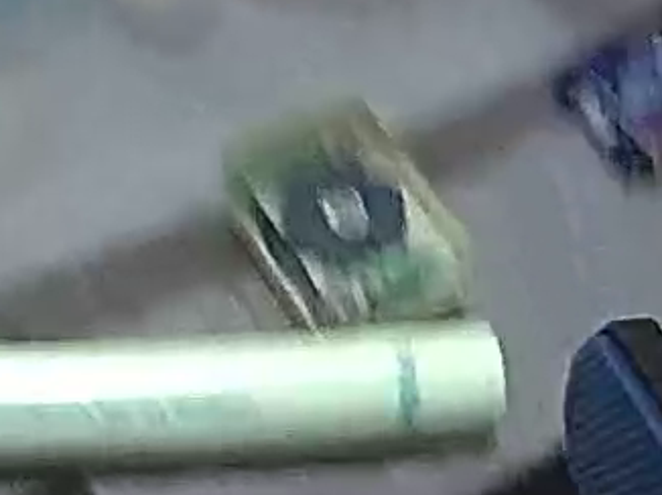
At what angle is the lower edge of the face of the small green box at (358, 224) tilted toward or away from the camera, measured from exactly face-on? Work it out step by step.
Normal (right, down, forward): x=0.13, y=-0.43, z=-0.89
Result: toward the camera by 27 deg
